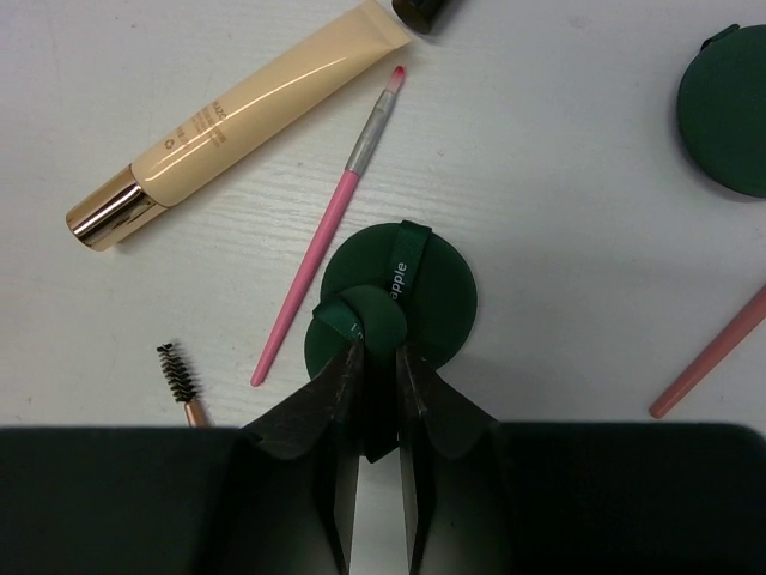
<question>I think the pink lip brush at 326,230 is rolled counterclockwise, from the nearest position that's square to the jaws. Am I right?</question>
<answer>No.</answer>
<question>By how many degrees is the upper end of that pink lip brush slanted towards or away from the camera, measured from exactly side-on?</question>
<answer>Towards the camera by 2 degrees.</answer>
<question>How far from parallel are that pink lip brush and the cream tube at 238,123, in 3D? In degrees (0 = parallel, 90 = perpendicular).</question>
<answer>29 degrees.</answer>
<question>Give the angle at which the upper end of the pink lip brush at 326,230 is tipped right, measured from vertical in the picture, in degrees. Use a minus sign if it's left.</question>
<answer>25</answer>
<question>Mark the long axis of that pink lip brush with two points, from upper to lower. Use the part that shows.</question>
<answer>402,68 and 254,386</answer>
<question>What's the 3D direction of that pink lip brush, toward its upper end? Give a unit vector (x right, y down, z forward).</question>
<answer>[0.43, -0.90, -0.09]</answer>
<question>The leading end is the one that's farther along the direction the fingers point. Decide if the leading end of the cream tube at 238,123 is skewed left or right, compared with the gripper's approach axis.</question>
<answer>Right.</answer>
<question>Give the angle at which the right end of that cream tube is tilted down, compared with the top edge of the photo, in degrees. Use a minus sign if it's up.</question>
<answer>-37</answer>
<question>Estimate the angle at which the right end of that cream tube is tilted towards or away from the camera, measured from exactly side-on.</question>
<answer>Towards the camera by 6 degrees.</answer>
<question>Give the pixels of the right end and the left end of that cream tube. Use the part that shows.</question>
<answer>394,9 and 80,242</answer>
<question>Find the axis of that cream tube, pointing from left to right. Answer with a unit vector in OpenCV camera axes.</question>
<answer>[0.82, -0.57, -0.05]</answer>
